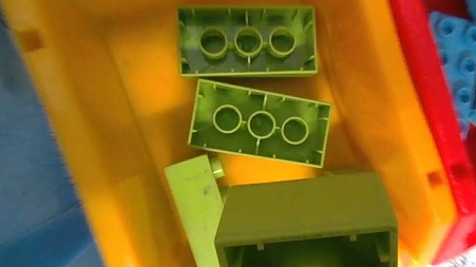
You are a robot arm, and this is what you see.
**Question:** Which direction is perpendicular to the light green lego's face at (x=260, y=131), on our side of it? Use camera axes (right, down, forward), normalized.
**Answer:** x=-0.01, y=0.01, z=-1.00

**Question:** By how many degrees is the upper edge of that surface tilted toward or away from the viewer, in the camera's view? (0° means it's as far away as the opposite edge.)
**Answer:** 0 deg

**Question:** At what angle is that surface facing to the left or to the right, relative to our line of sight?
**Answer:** Right by 3 deg

